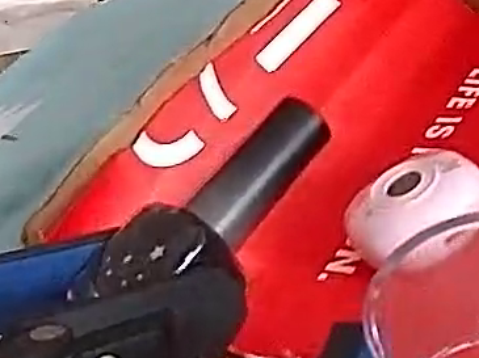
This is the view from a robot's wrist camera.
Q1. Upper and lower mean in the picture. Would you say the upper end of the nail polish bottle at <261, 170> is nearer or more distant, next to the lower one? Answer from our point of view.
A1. more distant

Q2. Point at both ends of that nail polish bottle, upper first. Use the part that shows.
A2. <315, 110> and <208, 231>

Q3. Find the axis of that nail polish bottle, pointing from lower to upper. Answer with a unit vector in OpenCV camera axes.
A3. (0.63, -0.70, 0.33)

